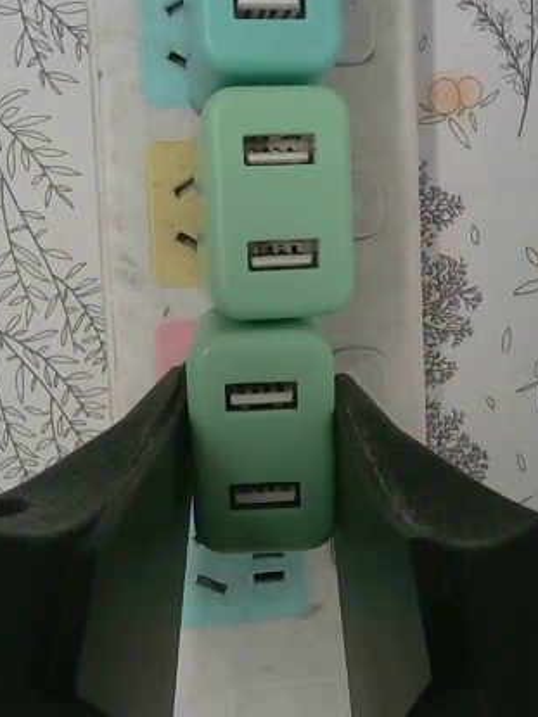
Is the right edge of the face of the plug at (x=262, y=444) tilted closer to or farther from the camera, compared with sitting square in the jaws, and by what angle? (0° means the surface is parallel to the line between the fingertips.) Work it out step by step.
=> Normal (right, down, forward): x=0.08, y=0.17, z=-0.98
Line between the fingertips: x=1.00, y=0.00, z=0.00
Result: 5° farther
